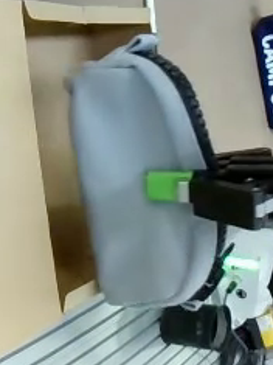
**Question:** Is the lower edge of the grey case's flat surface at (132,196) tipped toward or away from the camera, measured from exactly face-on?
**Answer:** Away

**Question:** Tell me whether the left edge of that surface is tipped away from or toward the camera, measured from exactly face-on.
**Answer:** Away

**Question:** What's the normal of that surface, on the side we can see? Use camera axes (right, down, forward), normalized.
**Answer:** x=-0.33, y=0.23, z=-0.91

